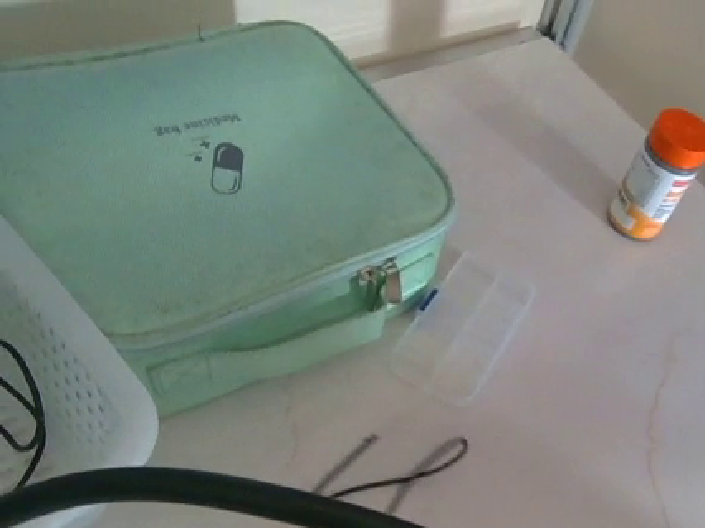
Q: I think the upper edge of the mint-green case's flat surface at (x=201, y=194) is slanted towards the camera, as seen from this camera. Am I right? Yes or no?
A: no
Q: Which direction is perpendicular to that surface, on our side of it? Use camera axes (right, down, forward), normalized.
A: [0.09, -0.62, -0.78]
